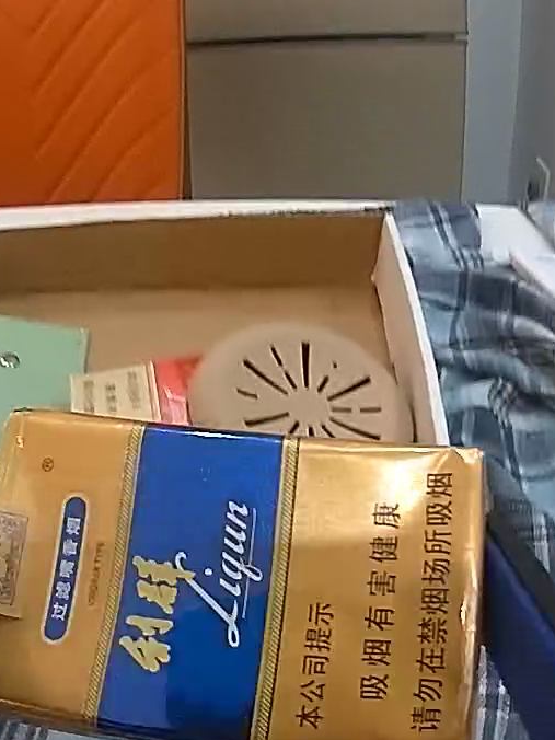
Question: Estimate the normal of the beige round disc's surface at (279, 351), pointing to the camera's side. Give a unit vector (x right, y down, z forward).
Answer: (0.24, -0.61, -0.76)

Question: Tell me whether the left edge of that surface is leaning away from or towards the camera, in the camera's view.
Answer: Towards

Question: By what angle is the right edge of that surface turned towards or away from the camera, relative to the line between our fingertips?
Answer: Away by 10 degrees

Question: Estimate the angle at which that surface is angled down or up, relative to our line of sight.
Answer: Up by 40 degrees

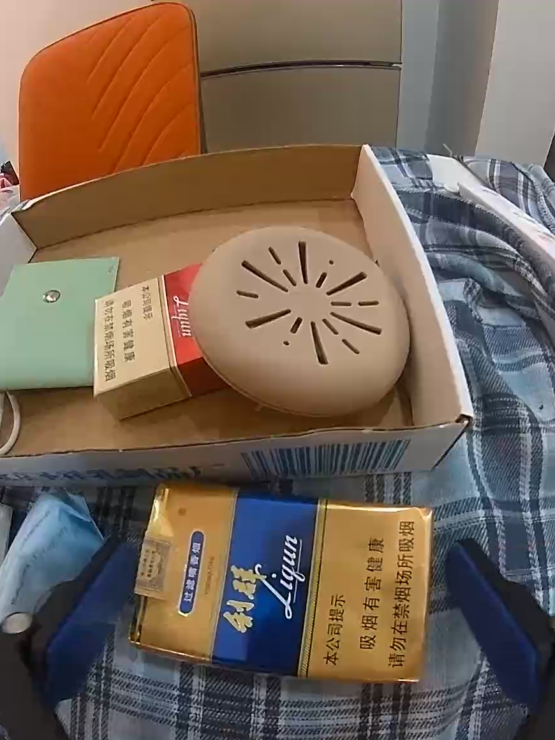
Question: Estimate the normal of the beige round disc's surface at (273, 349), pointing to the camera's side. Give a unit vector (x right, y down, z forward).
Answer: (0.17, -0.45, -0.88)

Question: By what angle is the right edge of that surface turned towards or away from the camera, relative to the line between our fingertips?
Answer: Away by 12 degrees

